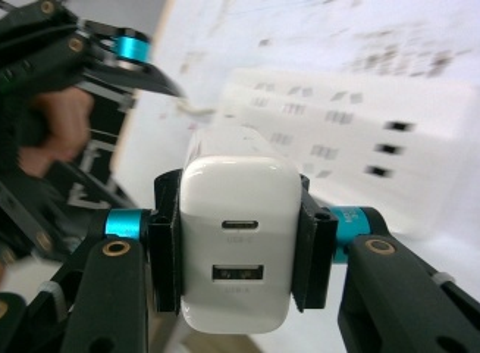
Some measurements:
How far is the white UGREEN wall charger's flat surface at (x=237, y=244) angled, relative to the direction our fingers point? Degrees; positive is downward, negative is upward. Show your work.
Normal (right, down, forward): [0.11, 0.27, -0.96]
Fingers: [-0.14, -0.31, 0.94]
Result: -2
